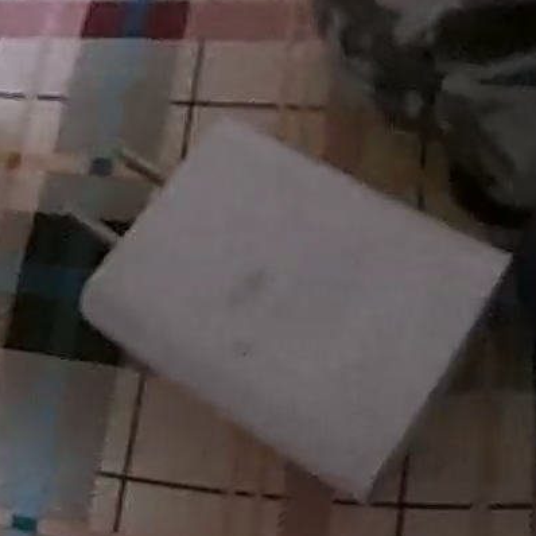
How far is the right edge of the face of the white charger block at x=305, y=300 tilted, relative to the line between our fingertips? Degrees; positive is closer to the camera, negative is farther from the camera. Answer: 15
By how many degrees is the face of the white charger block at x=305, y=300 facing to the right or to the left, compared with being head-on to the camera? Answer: 8° to the left.
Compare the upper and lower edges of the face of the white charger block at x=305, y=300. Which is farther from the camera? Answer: The upper edge.
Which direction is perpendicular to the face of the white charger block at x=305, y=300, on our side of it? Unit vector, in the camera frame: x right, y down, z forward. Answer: [-0.18, -0.28, -0.94]
